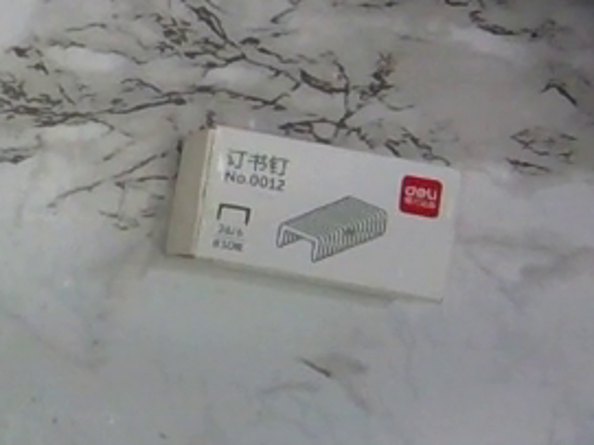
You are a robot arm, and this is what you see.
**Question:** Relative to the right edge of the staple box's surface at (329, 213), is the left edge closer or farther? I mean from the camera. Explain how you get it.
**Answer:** Normal (right, down, forward): (0.49, -0.02, -0.87)
Result: Closer

